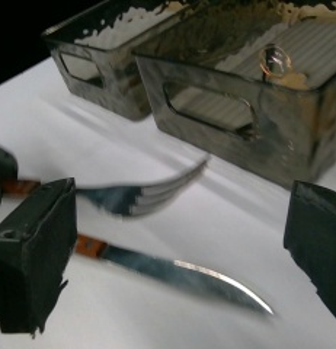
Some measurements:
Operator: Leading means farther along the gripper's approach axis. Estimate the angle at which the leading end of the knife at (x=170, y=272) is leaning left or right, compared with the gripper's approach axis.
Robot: Left by 61 degrees.
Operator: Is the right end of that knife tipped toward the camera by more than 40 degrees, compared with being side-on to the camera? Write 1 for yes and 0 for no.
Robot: 0
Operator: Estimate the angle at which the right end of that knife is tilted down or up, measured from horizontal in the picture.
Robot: Down by 17 degrees.
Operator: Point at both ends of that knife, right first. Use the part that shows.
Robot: (x=274, y=304) and (x=74, y=242)
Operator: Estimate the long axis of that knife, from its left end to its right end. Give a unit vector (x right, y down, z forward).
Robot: (0.91, 0.14, -0.40)
